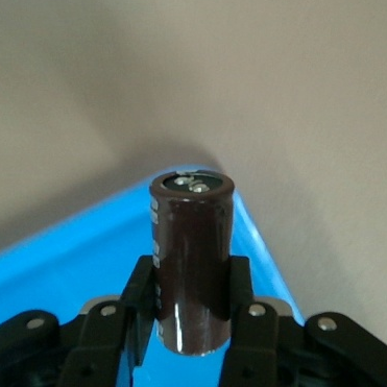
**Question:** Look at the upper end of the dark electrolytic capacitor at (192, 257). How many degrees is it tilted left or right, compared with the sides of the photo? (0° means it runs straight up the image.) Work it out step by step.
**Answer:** Ends: upper (191, 170); lower (193, 355)
Result: 0 degrees.

